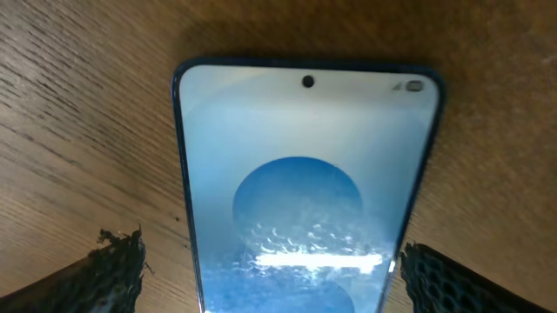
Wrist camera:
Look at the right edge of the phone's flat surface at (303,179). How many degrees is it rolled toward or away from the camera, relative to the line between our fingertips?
0°.
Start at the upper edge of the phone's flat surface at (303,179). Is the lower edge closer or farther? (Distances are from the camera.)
Farther.
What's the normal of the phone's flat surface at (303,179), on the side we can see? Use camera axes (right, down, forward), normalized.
(0.00, 0.41, -0.91)
